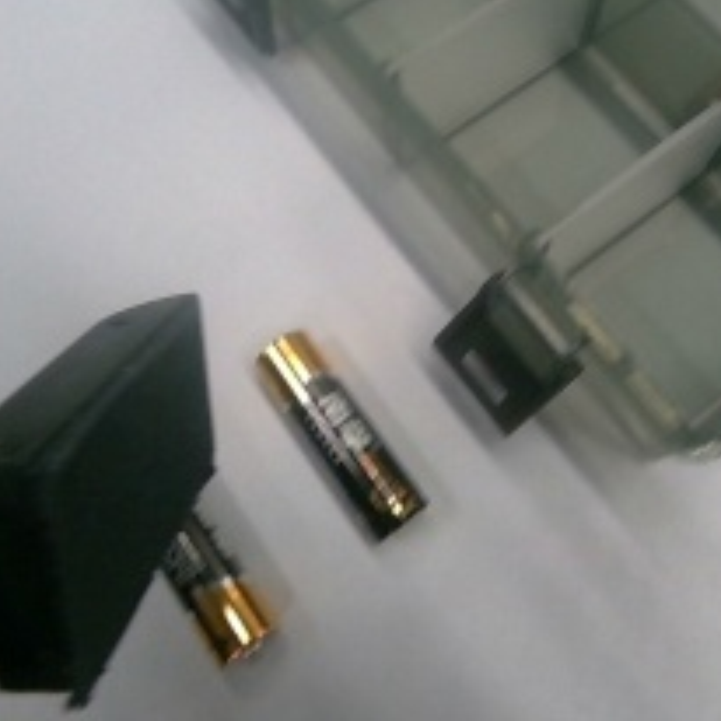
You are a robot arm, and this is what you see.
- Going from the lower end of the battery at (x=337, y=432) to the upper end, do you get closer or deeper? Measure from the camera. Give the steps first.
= Ends: upper (x=270, y=342); lower (x=405, y=523)
Axis, lower to upper (right, down, forward): (-0.59, -0.76, 0.28)
Result: Deeper.
